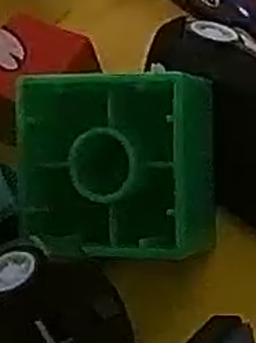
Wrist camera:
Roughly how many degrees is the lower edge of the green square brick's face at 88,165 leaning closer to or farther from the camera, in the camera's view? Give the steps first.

Normal (right, down, forward): [-0.29, 0.04, -0.95]
Result: farther by 2°

